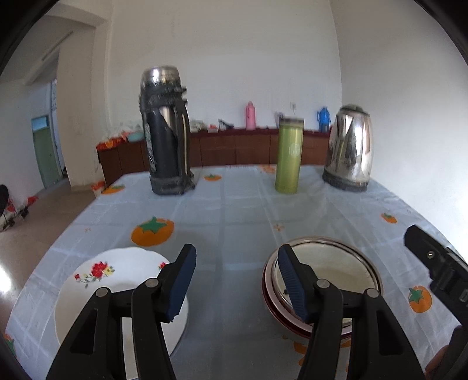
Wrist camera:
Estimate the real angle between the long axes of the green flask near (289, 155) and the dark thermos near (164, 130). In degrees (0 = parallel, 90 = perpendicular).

1°

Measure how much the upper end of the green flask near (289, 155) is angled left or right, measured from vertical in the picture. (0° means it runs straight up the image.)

Right by 6°

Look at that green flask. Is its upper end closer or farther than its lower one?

Closer

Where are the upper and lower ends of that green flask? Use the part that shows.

(292, 117) and (284, 193)

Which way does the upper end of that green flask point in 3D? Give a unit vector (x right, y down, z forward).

[0.01, -0.92, -0.40]

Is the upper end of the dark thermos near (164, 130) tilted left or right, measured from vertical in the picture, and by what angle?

Left by 4°

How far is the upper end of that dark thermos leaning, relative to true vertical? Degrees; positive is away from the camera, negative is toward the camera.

1

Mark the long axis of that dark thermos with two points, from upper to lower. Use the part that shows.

(163, 65) and (172, 196)

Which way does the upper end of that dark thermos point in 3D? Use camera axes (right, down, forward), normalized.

[-0.01, -0.92, -0.40]

